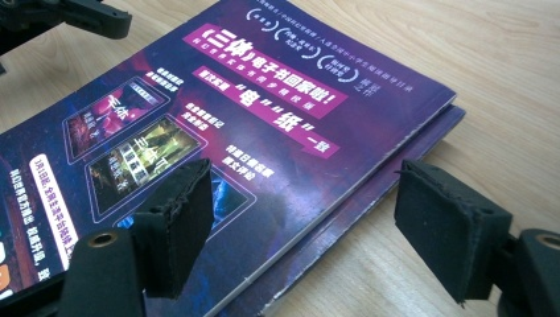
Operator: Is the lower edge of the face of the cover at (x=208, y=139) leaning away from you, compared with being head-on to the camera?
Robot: Nope
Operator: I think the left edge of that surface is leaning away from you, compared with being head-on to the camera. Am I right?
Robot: Yep
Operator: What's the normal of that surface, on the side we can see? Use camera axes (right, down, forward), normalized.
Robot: x=-0.15, y=-0.51, z=-0.85
